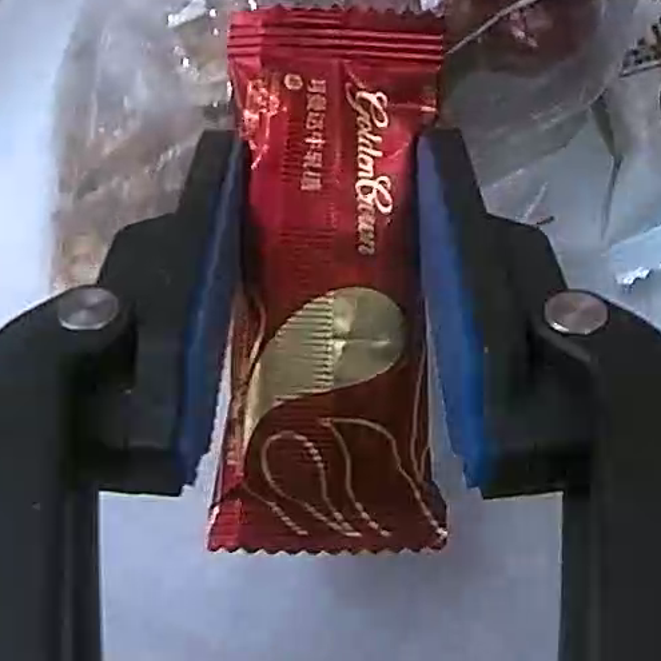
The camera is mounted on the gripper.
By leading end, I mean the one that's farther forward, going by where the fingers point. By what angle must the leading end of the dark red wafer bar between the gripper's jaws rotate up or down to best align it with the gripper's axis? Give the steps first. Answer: Ends: upper column 330, row 8; lower column 320, row 552
Axis, lower to upper (right, down, forward): x=0.02, y=-1.00, z=0.05
Fingers: x=-0.02, y=-0.67, z=0.75
Result: Turn it down by 45°
